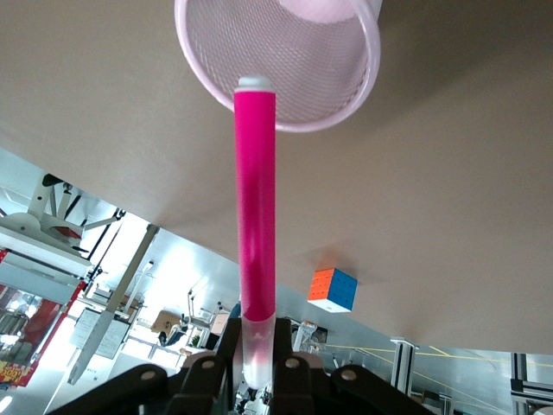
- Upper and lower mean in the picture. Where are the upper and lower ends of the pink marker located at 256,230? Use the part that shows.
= 256,78 and 256,389
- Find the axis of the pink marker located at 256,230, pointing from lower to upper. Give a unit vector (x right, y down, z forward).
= (0.02, -0.93, -0.37)
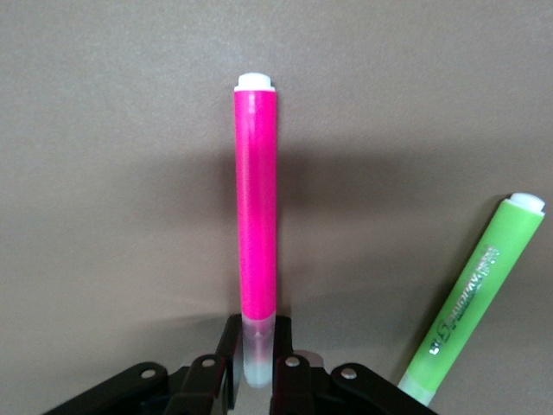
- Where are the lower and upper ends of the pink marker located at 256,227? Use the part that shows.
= 259,386 and 253,73
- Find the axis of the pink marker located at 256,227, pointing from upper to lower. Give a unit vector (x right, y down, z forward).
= (0.00, 0.97, 0.26)
